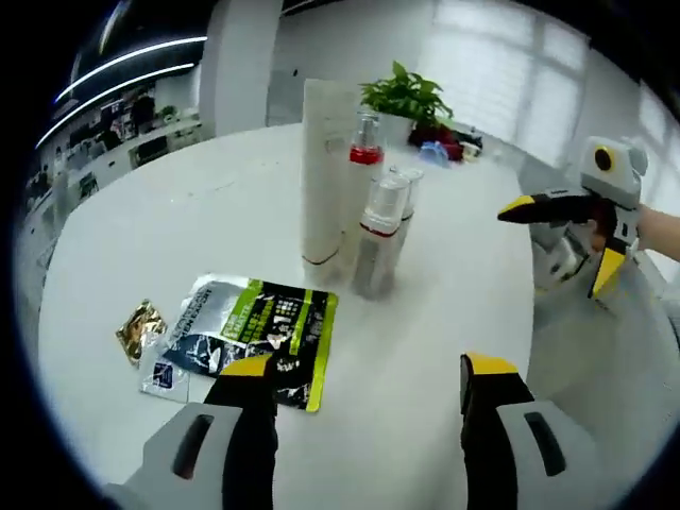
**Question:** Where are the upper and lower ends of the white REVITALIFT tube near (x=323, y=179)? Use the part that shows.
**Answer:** (x=333, y=80) and (x=320, y=282)

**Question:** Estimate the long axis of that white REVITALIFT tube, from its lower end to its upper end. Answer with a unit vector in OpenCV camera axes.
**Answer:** (0.07, -0.77, -0.64)

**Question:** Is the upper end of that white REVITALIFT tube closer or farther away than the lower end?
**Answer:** closer

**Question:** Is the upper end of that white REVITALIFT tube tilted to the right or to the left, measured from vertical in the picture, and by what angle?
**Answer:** 4 degrees right

